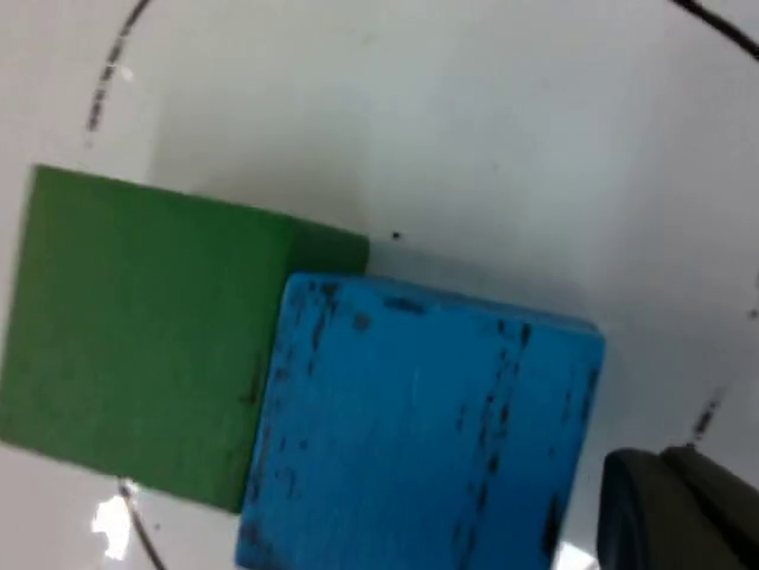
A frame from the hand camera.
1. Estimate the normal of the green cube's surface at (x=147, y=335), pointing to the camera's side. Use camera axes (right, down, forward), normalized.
[-0.23, -0.02, -0.97]
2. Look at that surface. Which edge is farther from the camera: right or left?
left
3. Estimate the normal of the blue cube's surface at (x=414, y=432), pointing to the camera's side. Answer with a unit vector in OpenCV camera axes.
[-0.22, -0.04, -0.98]
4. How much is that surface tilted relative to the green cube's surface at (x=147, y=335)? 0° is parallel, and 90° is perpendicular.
2°
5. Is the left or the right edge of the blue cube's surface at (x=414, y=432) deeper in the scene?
left
